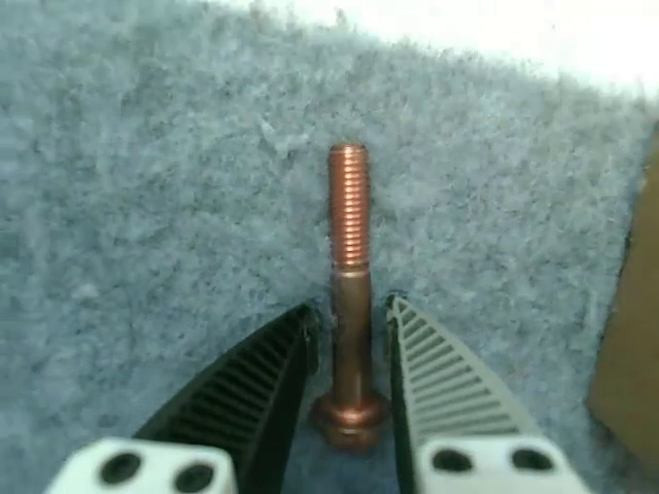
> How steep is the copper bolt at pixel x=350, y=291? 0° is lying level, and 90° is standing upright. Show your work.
Ends: lower x=353, y=451; upper x=347, y=143
Axis, upper to lower (right, down, forward): x=0.03, y=0.98, z=0.18
Up: x=0.10, y=0.25, z=-0.96
Result: 4°
